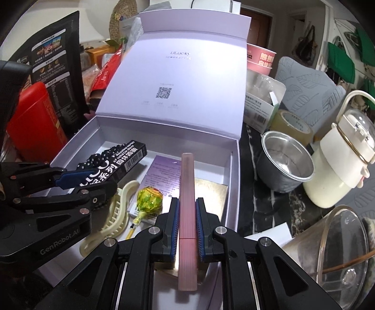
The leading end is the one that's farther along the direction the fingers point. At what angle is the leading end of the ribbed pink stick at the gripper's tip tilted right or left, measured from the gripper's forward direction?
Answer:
0°.
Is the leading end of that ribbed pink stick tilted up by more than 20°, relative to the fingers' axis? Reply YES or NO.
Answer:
YES
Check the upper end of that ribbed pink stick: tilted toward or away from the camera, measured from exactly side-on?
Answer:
Away.
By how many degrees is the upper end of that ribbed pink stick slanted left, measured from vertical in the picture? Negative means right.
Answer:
0
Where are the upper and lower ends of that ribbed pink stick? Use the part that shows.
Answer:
(187, 152) and (187, 291)
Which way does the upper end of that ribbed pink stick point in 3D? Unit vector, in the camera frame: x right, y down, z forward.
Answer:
(0.00, -0.65, 0.76)
